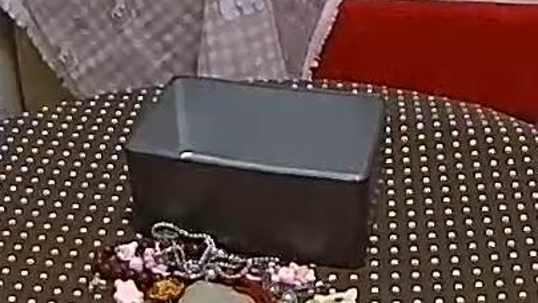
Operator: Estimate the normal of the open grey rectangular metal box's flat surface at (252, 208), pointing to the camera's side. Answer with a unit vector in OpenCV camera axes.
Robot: [-0.24, 0.54, -0.81]
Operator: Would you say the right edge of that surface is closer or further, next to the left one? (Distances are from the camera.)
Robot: closer
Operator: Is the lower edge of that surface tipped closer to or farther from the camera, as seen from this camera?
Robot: farther
